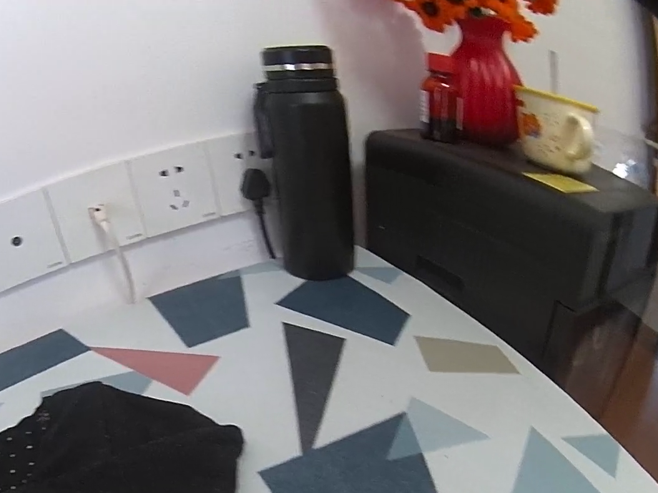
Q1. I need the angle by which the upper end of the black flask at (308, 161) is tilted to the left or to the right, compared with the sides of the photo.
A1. 7° left

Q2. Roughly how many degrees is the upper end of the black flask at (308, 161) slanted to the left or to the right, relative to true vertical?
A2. 1° left

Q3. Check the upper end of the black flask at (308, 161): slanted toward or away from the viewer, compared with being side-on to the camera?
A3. Toward

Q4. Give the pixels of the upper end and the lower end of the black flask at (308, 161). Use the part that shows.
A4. (289, 46) and (319, 280)

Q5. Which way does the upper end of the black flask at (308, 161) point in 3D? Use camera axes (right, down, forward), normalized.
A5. (-0.03, -0.92, -0.38)

